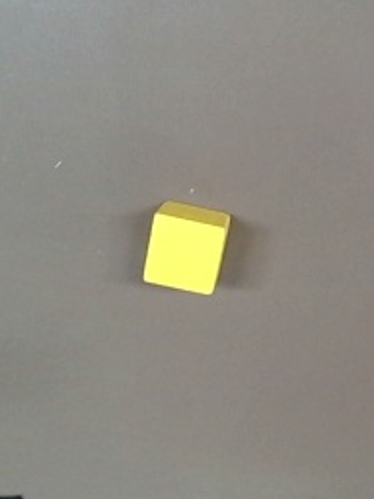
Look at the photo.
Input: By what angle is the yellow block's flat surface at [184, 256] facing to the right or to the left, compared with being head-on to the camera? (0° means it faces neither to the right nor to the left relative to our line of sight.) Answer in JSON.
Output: {"direction": "left", "degrees": 9}
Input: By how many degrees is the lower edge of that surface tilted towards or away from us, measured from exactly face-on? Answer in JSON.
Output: {"direction": "away", "degrees": 15}
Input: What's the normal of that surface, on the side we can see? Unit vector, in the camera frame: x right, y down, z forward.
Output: [-0.14, 0.24, -0.96]
